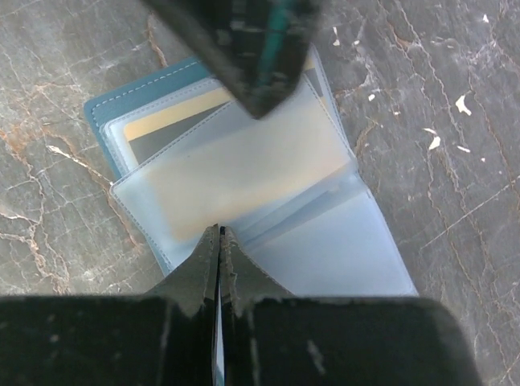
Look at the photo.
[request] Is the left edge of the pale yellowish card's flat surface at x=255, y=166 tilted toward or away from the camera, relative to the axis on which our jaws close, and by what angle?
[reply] 10° toward
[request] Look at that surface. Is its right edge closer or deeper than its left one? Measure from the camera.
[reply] deeper
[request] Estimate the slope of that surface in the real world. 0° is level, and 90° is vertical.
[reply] 1°
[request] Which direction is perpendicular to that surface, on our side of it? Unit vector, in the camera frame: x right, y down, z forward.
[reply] (0.28, 0.06, -0.96)
